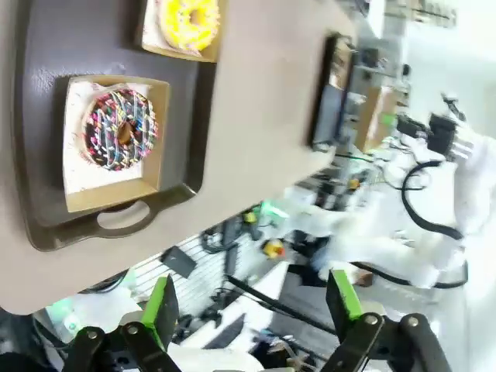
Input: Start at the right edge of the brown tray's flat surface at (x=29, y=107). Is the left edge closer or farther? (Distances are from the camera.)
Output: closer
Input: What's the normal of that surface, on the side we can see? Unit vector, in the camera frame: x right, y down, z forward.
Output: x=0.80, y=0.33, z=-0.50
